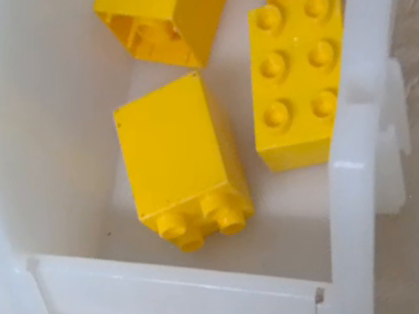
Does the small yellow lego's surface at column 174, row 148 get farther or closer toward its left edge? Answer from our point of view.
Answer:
Farther
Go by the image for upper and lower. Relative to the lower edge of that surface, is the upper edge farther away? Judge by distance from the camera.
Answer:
Yes
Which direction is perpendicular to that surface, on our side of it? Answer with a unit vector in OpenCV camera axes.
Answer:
(-0.34, -0.35, -0.87)
